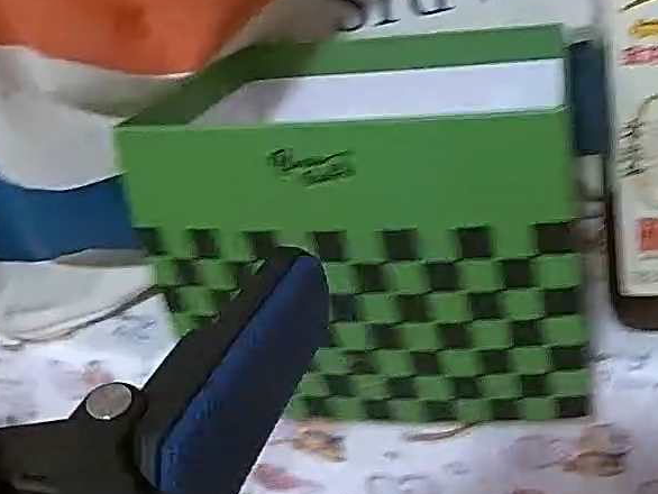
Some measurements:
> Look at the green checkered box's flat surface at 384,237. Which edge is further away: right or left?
the left edge
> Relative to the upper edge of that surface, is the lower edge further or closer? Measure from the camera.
further
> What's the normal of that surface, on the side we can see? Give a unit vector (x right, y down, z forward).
x=-0.30, y=0.50, z=-0.81
